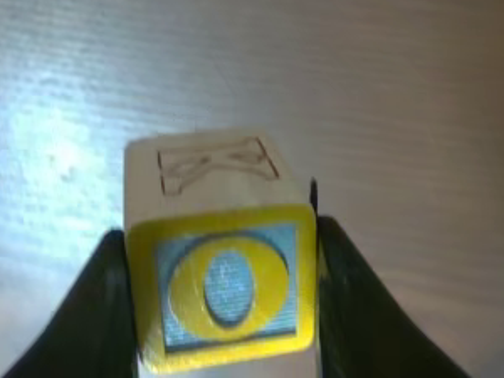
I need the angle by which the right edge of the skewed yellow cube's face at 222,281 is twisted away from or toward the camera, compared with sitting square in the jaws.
Away from the camera by 6 deg.
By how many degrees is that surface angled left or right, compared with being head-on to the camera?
Right by 9 deg.
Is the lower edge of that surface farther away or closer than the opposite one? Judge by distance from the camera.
Farther away.
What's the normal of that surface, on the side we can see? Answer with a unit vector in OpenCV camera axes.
(0.17, 0.45, -0.88)
